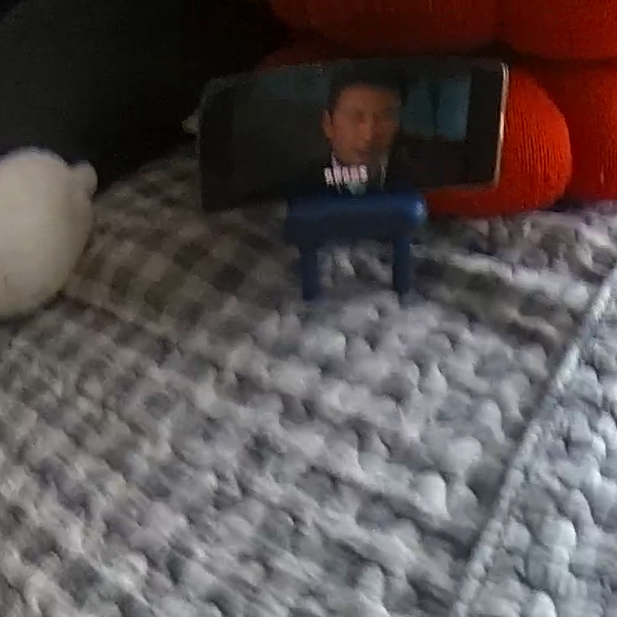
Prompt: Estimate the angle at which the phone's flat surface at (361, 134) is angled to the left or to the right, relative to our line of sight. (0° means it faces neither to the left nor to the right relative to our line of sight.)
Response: 0 degrees

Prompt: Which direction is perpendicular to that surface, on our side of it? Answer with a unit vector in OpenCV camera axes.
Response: (-0.06, 0.17, -0.98)

